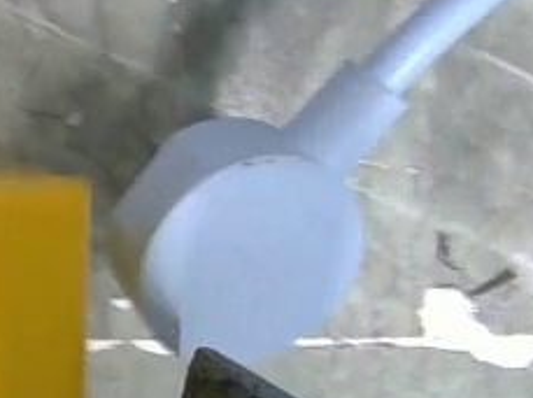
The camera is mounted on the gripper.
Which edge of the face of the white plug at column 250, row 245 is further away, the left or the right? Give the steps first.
Normal (right, down, forward): [0.38, 0.32, -0.87]
Result: Right
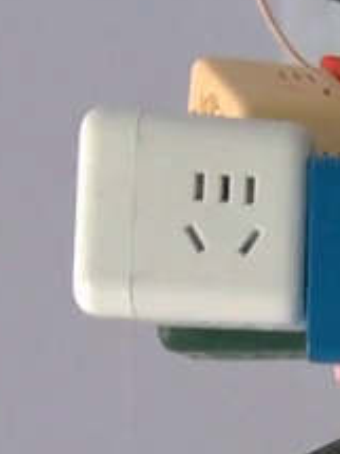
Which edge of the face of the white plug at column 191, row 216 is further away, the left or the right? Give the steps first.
Normal (right, down, forward): [-0.34, -0.12, -0.93]
Result: Left
